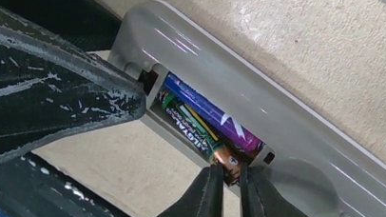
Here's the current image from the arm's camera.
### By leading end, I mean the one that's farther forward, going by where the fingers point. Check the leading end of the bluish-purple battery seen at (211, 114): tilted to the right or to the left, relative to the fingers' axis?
left

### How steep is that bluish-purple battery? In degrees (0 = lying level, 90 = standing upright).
1 deg

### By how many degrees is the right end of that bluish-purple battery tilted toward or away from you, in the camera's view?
7 deg toward

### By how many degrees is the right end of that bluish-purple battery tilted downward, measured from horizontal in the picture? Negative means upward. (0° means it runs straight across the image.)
39

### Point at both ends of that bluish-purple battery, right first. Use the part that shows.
(257, 151) and (166, 77)

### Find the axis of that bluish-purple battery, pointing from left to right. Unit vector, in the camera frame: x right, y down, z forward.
(0.76, 0.63, -0.16)

